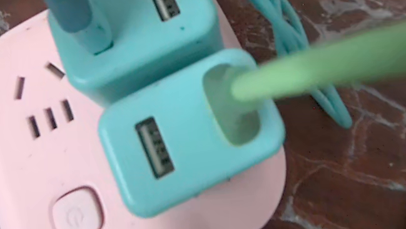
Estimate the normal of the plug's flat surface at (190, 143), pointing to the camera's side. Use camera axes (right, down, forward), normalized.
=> [-0.04, -0.05, -1.00]
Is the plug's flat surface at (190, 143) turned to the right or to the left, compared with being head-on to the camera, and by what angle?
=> 4° left
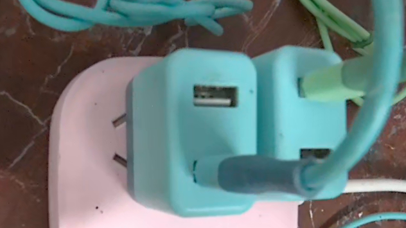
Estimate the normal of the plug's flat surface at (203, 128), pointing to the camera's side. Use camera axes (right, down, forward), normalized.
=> [0.40, -0.10, -0.91]
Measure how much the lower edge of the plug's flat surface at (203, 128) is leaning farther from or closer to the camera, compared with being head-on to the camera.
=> 4° closer
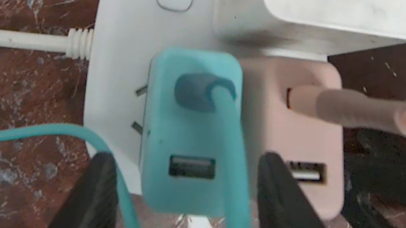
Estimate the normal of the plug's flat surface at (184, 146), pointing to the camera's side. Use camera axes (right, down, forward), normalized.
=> [0.10, 0.18, -0.98]
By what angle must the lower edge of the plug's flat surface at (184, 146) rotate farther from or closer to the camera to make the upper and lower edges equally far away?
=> Turn it 14° closer to the camera
